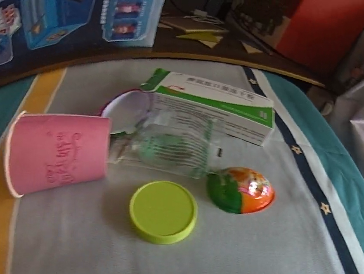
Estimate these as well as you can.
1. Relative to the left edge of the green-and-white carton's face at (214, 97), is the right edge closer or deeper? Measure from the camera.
deeper
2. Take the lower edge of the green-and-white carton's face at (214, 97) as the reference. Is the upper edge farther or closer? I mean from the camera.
farther
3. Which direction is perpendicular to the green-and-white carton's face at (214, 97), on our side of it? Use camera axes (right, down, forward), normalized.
(0.16, -0.74, -0.65)
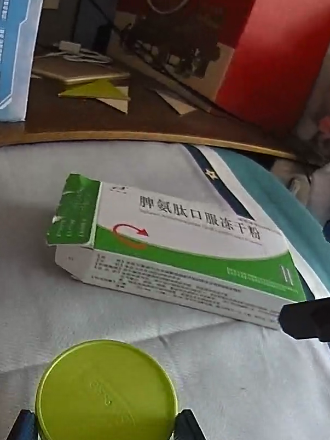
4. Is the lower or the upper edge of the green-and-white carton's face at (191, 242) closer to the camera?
lower
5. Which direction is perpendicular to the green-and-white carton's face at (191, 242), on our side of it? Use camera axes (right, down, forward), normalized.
(0.33, -0.76, -0.57)
